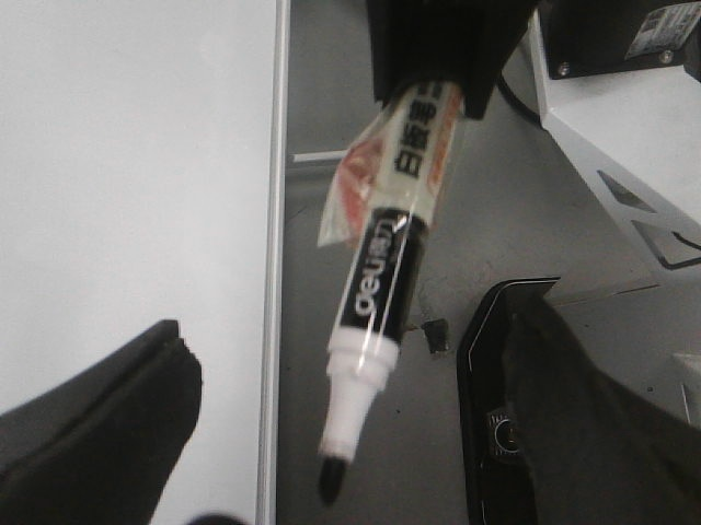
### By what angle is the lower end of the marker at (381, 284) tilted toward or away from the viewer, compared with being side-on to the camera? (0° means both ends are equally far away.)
Toward by 21°

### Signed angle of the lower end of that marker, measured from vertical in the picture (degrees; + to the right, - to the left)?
-14

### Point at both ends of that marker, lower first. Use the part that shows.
(326, 503) and (433, 79)

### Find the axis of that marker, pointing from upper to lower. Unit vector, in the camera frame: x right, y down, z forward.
x=-0.26, y=0.91, z=-0.33

